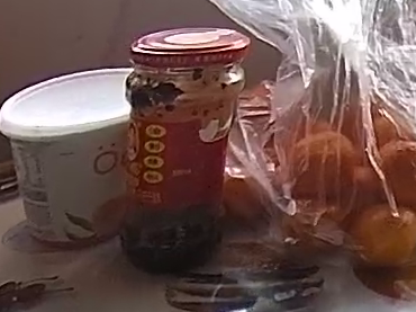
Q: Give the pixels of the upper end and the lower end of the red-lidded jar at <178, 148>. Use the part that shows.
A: <199, 27> and <168, 272>
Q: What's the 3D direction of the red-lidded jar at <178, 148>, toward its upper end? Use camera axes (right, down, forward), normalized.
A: x=0.07, y=-0.93, z=-0.36
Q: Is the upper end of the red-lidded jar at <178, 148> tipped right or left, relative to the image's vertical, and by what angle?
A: right by 7°
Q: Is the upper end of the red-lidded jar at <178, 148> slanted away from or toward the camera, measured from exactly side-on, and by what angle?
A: toward the camera by 21°
